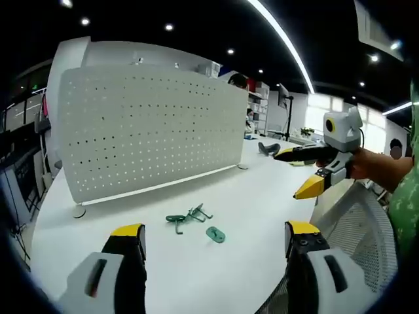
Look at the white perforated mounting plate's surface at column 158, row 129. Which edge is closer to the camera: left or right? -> left
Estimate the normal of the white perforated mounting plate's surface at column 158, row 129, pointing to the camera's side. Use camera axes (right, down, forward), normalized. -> (0.65, 0.28, -0.71)
